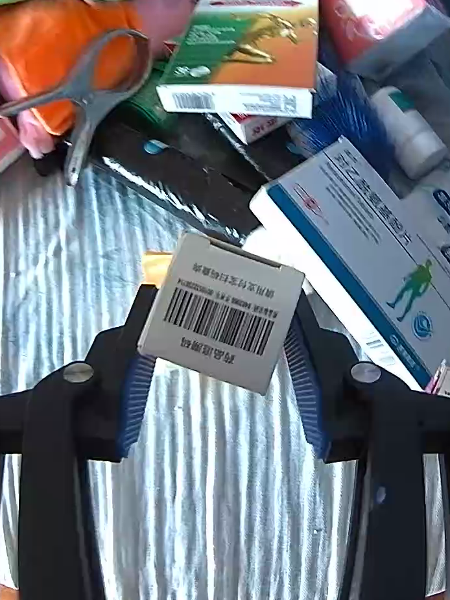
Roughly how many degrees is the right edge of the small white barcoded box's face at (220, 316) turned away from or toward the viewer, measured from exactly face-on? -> 1° toward
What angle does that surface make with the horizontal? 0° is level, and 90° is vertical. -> 10°
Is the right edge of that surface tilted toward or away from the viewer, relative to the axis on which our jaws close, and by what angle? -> 1° toward
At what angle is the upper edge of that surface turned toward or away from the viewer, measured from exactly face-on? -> 2° away
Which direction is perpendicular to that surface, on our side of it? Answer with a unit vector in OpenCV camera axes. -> [0.00, -0.08, -1.00]
